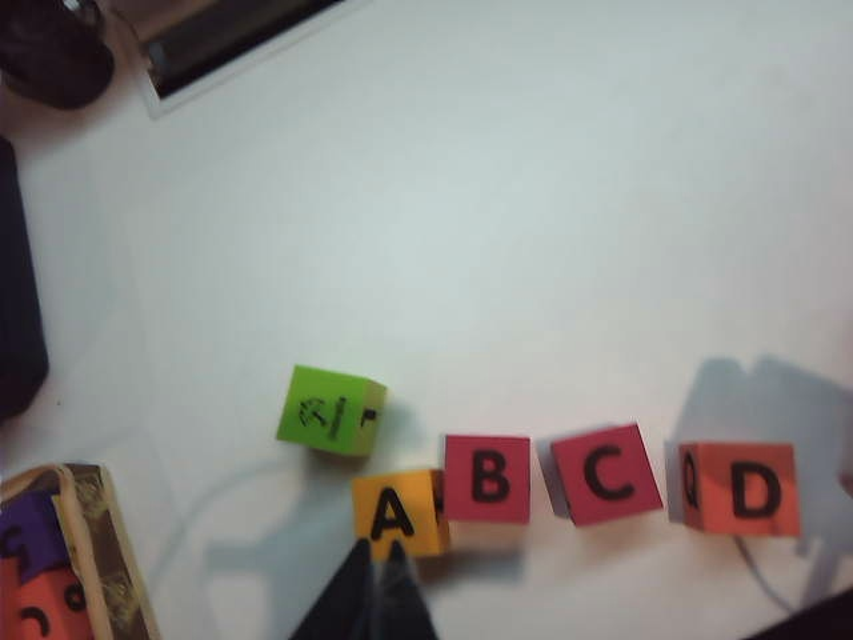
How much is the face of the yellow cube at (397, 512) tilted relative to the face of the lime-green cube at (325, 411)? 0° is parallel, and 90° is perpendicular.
2°
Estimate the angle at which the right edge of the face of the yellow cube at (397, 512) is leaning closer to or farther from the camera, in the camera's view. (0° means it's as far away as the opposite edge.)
15° closer
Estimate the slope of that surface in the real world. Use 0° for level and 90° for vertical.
1°
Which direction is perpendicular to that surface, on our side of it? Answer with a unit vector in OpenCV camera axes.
x=-0.21, y=-0.25, z=-0.95
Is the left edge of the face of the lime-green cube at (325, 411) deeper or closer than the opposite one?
deeper
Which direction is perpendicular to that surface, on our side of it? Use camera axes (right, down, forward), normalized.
x=-0.18, y=-0.23, z=-0.96
